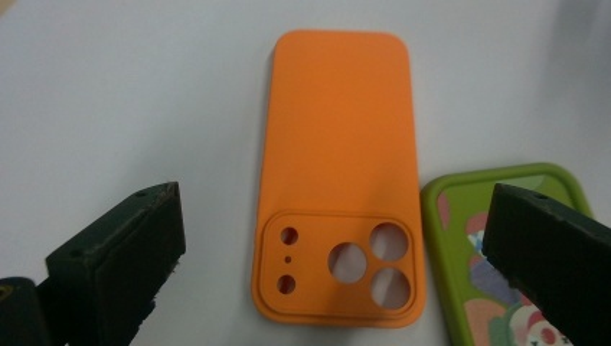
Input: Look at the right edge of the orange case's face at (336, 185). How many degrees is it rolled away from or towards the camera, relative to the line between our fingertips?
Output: 0 degrees.
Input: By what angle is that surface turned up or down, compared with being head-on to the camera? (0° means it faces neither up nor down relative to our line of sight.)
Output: 18 degrees up.
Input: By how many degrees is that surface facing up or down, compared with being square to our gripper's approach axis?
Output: 37 degrees up.
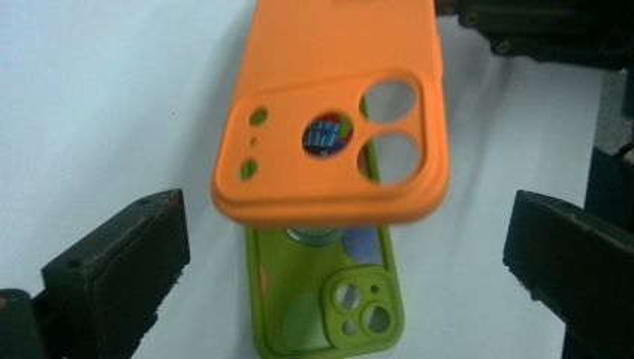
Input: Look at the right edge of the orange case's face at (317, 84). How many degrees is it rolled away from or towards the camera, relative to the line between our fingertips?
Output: 16 degrees towards the camera.
